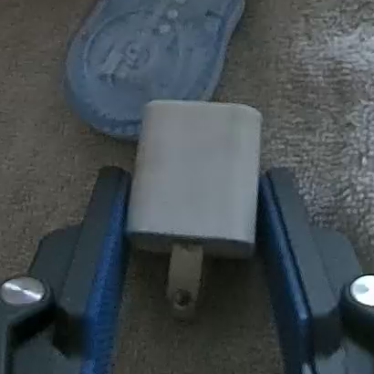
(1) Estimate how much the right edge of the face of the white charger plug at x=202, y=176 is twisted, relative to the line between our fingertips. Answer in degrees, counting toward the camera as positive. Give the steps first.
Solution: Normal (right, down, forward): (-0.04, -0.33, -0.94)
Line between the fingertips: (1.00, 0.00, 0.00)
Result: 2
